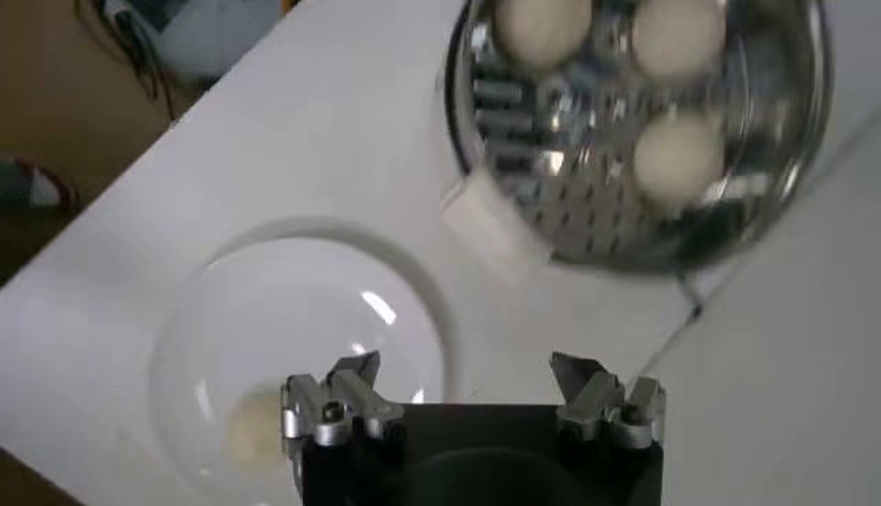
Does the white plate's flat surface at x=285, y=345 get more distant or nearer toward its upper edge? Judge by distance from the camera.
Nearer.
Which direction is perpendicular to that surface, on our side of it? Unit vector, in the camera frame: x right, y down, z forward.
(0.16, 0.08, -0.98)
